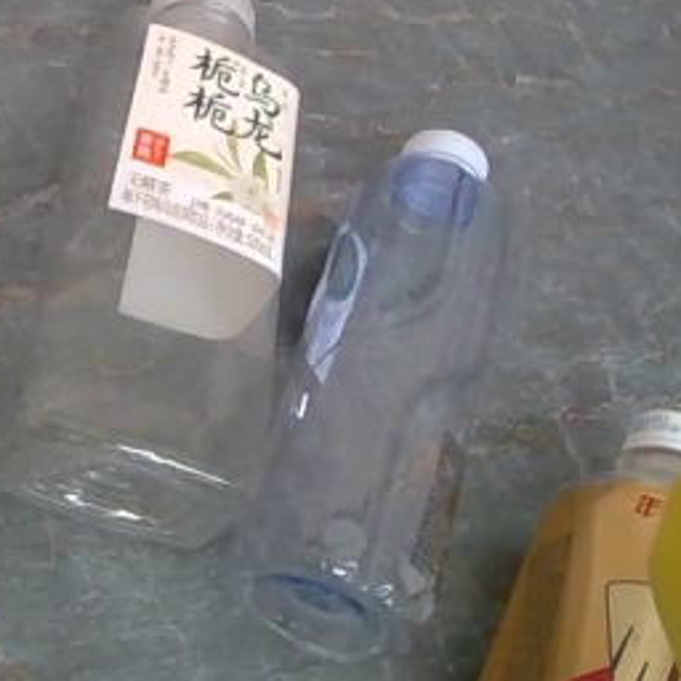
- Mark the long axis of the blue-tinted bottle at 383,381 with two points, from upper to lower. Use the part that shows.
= 441,129 and 320,652
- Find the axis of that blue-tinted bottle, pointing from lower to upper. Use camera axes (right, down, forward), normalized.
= x=0.22, y=-0.76, z=0.61
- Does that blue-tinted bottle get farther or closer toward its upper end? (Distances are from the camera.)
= Farther.
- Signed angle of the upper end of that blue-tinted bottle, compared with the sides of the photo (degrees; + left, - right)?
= -13
